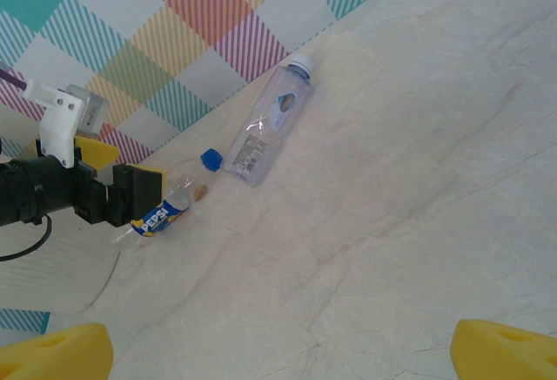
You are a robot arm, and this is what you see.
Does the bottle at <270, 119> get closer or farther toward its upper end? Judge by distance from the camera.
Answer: farther
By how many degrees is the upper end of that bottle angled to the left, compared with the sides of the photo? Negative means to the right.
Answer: -29
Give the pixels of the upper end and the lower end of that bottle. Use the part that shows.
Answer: <306, 55> and <237, 178>
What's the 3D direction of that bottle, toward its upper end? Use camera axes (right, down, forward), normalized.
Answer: x=0.46, y=-0.86, z=0.22
